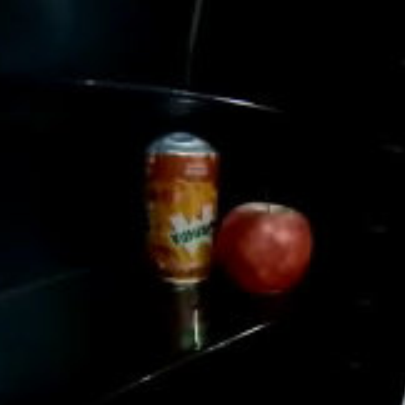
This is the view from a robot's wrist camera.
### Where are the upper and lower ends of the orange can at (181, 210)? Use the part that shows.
(185, 133) and (181, 284)

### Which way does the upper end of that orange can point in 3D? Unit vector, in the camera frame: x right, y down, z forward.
(0.05, -1.00, -0.08)

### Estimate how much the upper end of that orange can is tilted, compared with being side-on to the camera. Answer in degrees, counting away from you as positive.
-6

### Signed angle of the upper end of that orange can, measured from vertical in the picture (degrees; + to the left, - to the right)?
-2

